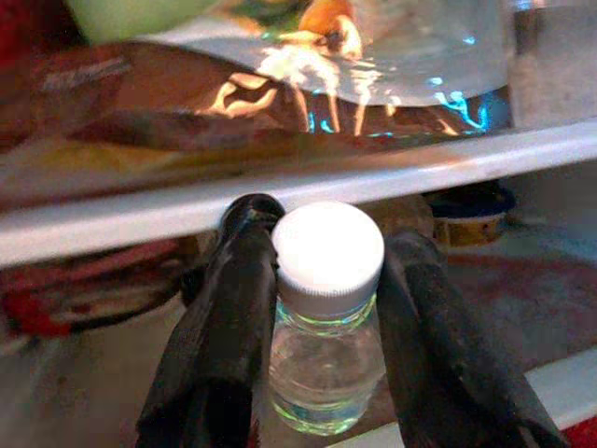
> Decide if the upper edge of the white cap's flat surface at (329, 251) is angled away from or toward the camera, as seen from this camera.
away
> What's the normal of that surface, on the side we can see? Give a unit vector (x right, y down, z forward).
(-0.05, -0.62, -0.78)
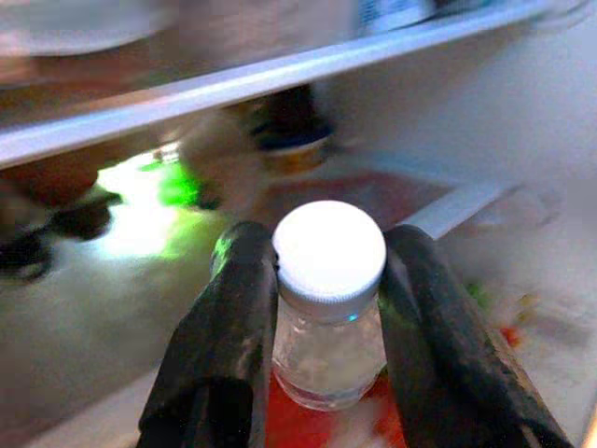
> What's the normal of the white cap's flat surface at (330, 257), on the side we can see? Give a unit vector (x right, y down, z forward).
(-0.07, -0.53, -0.85)
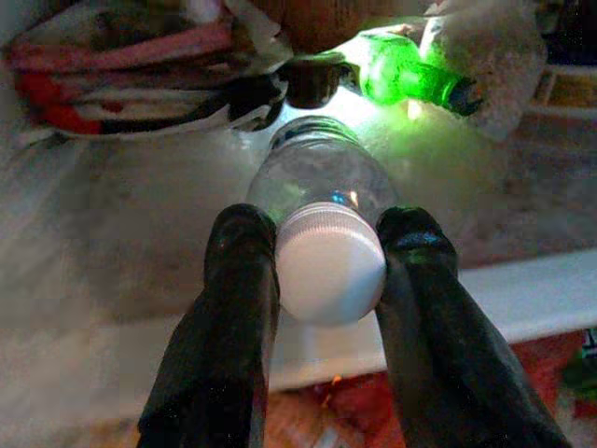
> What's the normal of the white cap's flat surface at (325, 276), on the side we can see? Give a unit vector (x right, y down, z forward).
(-0.08, 0.23, -0.97)
